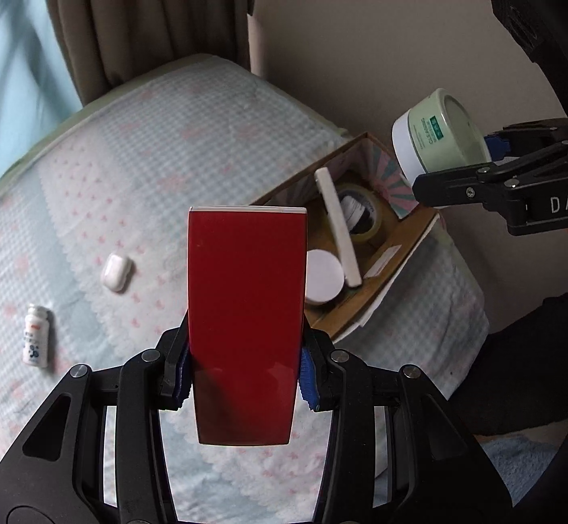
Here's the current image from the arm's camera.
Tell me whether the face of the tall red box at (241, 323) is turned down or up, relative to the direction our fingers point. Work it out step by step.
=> Normal (right, down, forward): x=0.16, y=0.08, z=-0.98
Fingers: x=-0.16, y=-0.32, z=0.93
Result: Up.
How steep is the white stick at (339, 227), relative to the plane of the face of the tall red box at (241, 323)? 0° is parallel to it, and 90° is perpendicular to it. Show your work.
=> Ends: upper (320, 168); lower (354, 288)
Axis, lower to upper (right, down, forward): x=-0.27, y=-0.96, z=-0.06
Other normal: x=0.16, y=0.08, z=-0.98
Result: 4°.
